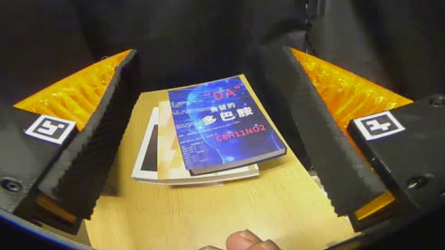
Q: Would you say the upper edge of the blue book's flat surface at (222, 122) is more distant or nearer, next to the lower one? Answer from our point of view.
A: more distant
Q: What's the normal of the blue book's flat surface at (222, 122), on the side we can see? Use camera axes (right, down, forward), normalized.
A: (-0.20, -0.59, -0.79)
